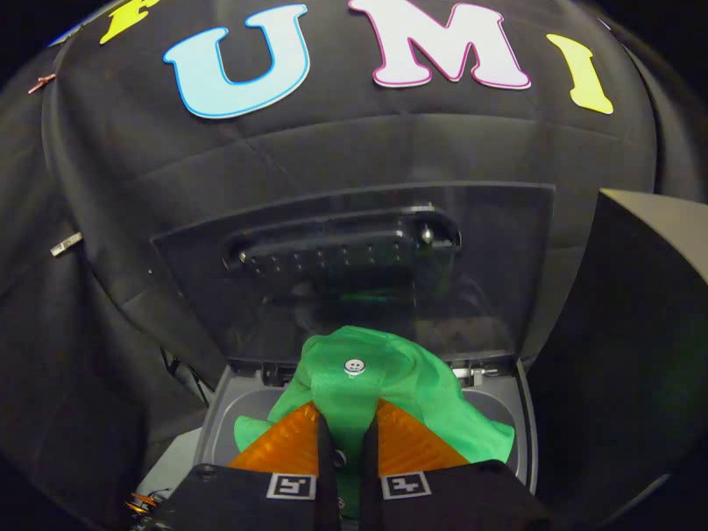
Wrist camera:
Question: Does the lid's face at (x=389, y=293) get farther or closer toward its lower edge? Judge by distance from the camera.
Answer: farther

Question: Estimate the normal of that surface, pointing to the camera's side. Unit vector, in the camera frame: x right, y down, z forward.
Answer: [-0.11, 0.50, -0.86]

